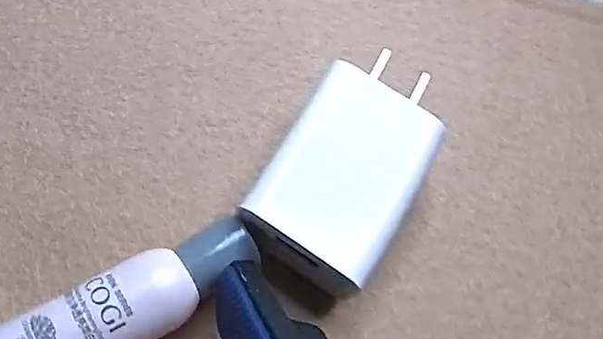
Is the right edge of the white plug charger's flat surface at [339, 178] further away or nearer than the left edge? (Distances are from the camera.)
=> Further away.
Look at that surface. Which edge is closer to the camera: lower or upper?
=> Lower.
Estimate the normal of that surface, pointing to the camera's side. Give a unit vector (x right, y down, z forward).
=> [0.15, -0.35, -0.92]
